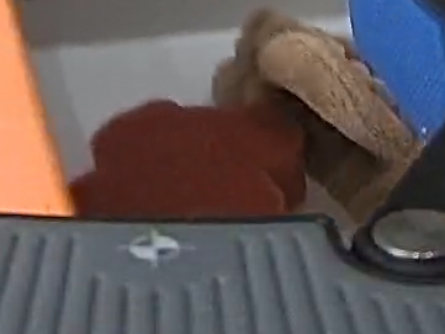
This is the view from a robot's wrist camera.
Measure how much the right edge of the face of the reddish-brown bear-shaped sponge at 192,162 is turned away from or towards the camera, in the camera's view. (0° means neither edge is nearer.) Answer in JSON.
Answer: {"direction": "towards", "degrees": 4}
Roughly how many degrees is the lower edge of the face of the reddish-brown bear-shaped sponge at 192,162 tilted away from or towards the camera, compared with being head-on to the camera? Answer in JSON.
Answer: {"direction": "towards", "degrees": 49}
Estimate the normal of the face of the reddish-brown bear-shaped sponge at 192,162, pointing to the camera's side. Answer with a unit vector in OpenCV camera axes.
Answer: (-0.03, -0.75, -0.66)
